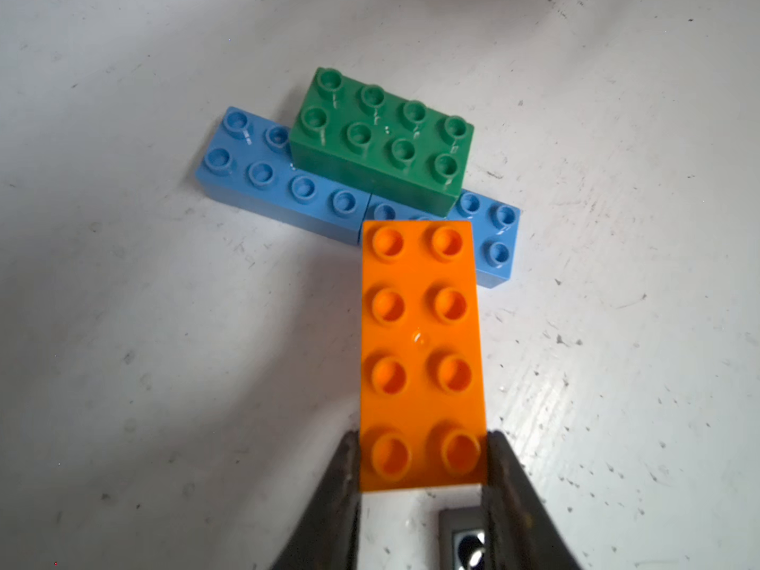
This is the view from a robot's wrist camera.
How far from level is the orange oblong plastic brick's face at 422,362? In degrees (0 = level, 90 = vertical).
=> 6 degrees
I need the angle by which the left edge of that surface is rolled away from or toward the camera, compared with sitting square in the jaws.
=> toward by 5 degrees
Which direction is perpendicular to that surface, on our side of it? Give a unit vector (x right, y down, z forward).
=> [-0.02, -0.20, -0.98]
